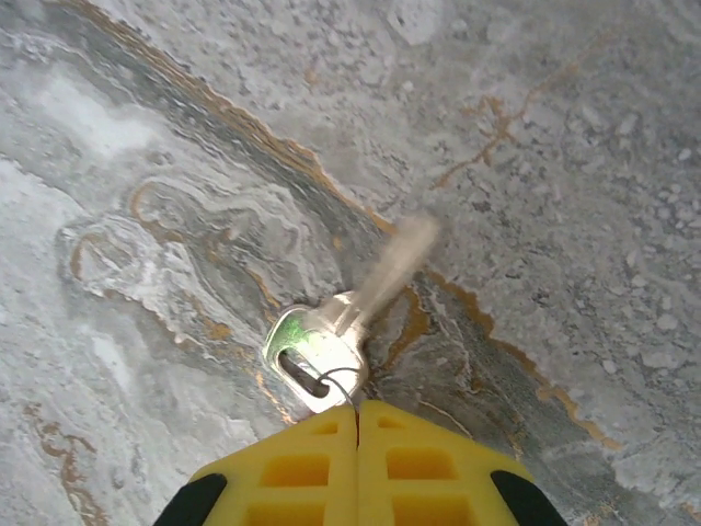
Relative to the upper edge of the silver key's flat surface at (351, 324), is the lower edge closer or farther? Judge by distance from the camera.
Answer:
Farther
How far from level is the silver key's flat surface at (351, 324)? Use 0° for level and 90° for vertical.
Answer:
2 degrees
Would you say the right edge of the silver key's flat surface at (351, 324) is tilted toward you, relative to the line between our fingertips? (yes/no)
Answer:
Yes
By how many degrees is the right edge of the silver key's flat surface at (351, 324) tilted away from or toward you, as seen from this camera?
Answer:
15 degrees toward
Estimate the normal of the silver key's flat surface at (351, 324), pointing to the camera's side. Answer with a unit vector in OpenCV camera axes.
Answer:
(-0.25, 0.15, -0.96)
